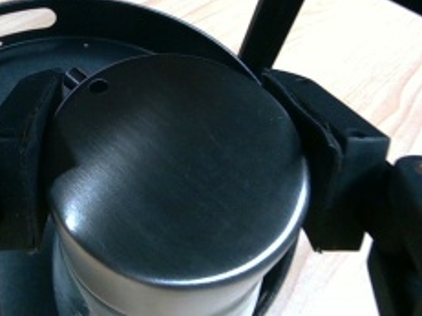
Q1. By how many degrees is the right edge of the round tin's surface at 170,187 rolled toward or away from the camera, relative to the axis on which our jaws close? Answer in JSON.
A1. {"direction": "toward", "degrees": 1}

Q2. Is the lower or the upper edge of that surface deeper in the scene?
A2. upper

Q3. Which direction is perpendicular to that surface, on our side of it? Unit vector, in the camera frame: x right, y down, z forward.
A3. (0.14, -0.53, -0.84)

